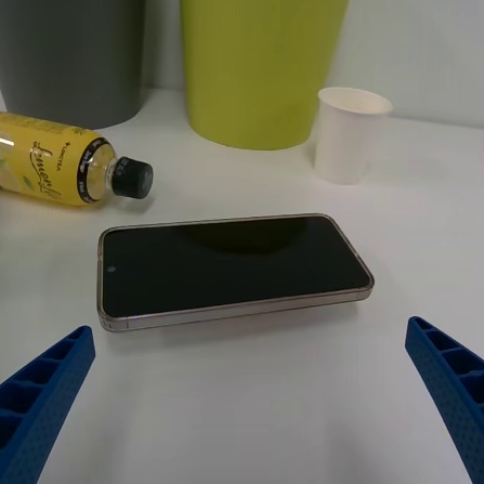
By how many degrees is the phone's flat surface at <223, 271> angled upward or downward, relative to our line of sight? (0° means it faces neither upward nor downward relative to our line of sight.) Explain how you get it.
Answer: Normal (right, down, forward): [0.10, -0.78, -0.62]
Result: 47° up
